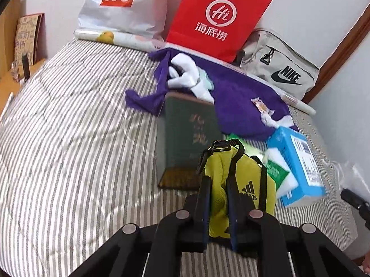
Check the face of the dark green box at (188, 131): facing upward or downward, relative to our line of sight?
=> Up.
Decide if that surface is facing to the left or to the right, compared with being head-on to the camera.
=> Right.
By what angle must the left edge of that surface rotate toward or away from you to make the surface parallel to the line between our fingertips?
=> Turn it 25 deg away from me.
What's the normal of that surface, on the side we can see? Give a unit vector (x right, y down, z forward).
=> [0.29, -0.59, -0.75]
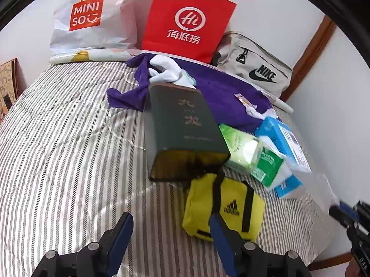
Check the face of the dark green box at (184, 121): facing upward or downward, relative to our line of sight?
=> Up.
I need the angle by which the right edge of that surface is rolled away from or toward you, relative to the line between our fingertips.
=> 13 deg away.
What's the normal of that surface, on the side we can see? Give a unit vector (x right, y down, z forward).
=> [0.31, -0.65, -0.69]
